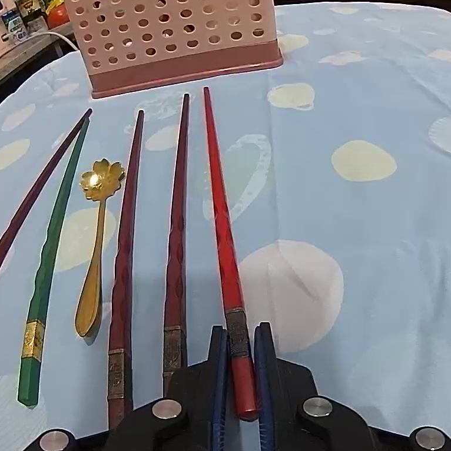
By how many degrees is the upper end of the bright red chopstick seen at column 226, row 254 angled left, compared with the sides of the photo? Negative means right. 8
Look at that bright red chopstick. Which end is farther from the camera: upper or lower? The upper end.
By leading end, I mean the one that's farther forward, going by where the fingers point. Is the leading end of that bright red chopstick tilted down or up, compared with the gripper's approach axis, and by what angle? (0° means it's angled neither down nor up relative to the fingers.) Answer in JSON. {"direction": "up", "degrees": 32}
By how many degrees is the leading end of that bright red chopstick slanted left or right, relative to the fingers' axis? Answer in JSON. {"direction": "left", "degrees": 9}
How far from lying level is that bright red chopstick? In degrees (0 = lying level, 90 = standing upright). 0°.
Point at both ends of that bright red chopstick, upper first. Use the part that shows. column 205, row 87 and column 250, row 421
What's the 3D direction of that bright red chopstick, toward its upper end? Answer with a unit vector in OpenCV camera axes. x=-0.10, y=-0.69, z=0.72
